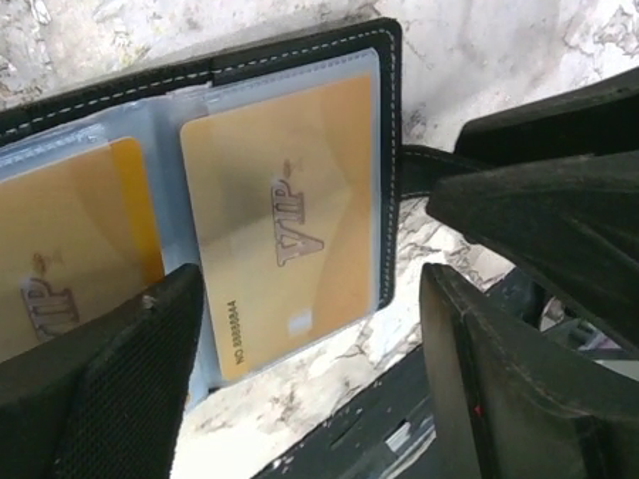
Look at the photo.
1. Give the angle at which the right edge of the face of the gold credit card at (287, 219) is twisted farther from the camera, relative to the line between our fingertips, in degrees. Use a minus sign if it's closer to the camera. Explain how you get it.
Normal (right, down, forward): [0.60, 0.43, -0.67]
Line between the fingertips: [1.00, 0.00, -0.02]
Result: 38
